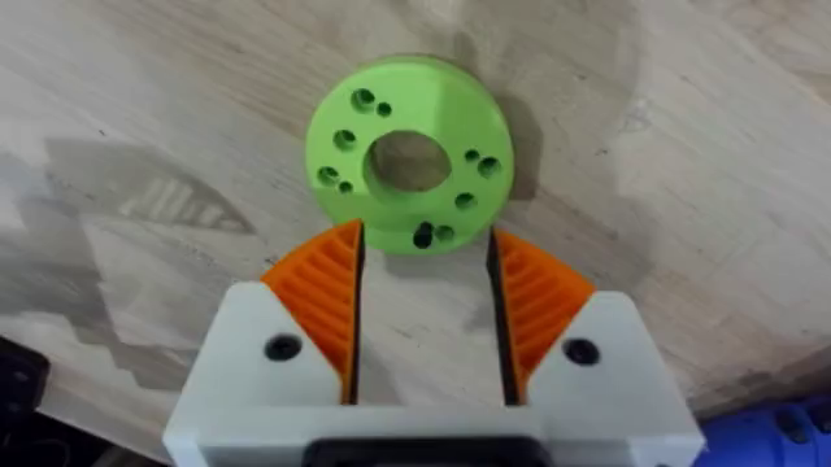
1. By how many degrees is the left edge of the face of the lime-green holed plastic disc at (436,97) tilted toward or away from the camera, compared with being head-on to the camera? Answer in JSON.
{"direction": "away", "degrees": 1}
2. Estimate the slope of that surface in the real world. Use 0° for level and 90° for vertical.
3 deg
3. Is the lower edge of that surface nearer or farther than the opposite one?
Farther
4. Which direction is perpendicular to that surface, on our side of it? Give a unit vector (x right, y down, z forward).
(-0.05, 0.51, -0.86)
